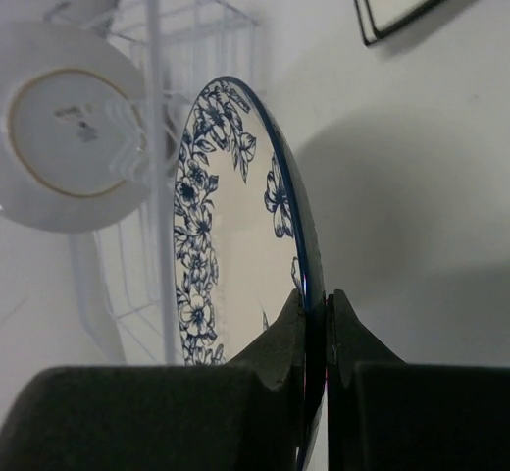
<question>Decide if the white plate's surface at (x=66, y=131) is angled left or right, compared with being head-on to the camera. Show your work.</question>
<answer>Normal (right, down, forward): x=0.65, y=0.20, z=-0.73
Result: right</answer>
